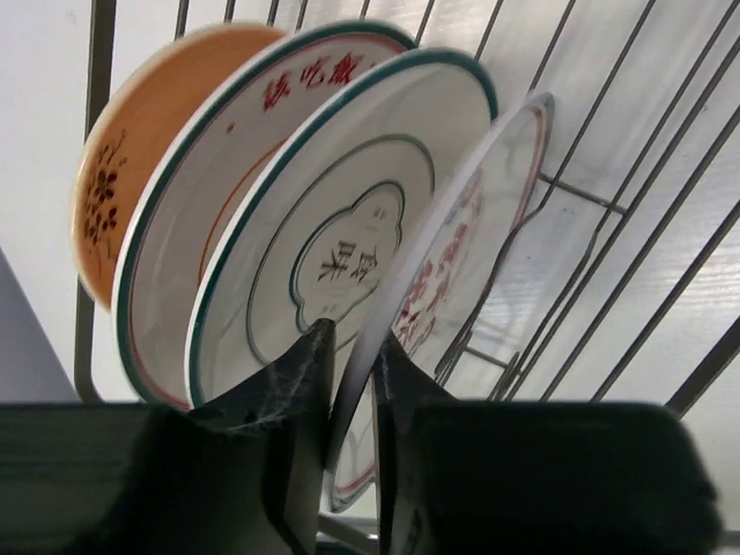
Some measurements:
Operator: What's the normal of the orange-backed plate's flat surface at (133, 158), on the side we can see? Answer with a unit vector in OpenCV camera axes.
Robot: x=0.62, y=0.52, z=-0.58
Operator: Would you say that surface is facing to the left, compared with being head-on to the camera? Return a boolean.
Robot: False
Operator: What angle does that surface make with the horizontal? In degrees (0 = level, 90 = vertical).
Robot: 55°
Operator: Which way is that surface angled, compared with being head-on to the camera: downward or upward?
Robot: Down
